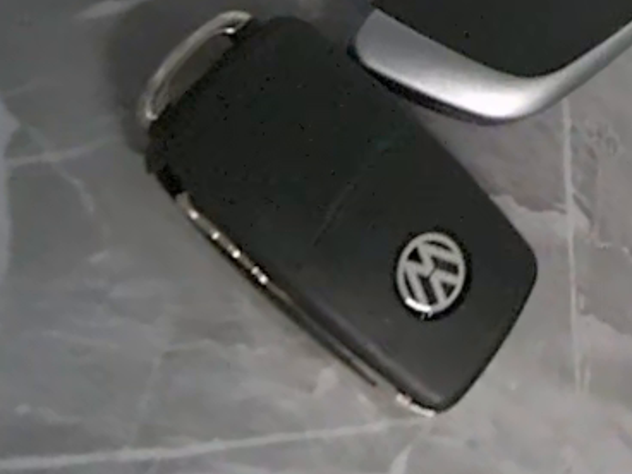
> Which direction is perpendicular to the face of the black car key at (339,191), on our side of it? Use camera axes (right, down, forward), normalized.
x=0.24, y=-0.08, z=-0.97
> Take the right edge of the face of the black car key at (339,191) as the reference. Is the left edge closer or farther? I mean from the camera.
Closer
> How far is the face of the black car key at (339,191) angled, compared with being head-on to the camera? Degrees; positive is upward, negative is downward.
7
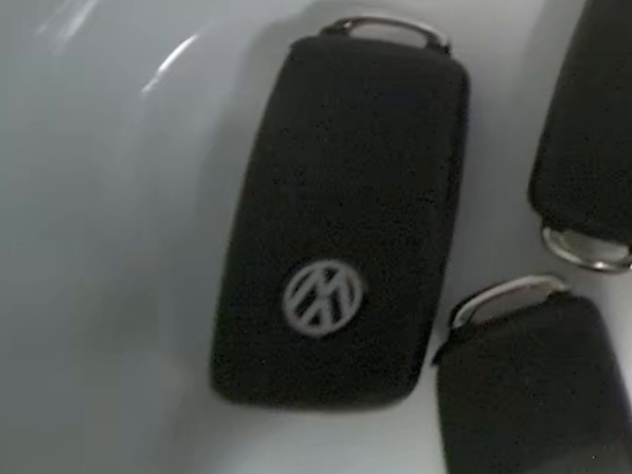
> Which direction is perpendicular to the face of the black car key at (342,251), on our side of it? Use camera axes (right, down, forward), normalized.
x=-0.17, y=-0.05, z=-0.98
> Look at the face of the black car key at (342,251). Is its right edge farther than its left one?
No
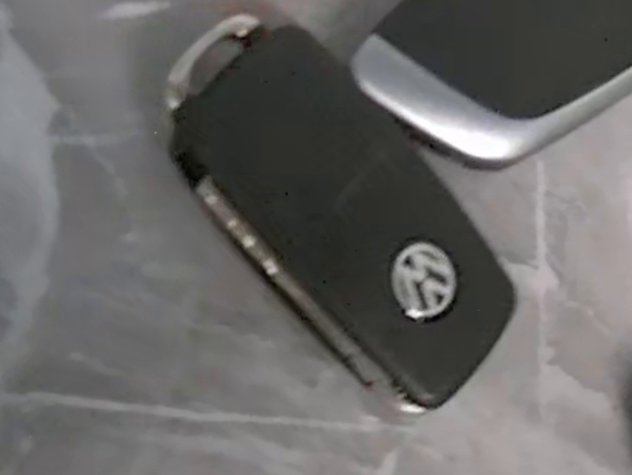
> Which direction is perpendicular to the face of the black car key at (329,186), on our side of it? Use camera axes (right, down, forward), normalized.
x=0.30, y=-0.27, z=-0.92
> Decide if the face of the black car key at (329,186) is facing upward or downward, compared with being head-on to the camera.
Upward
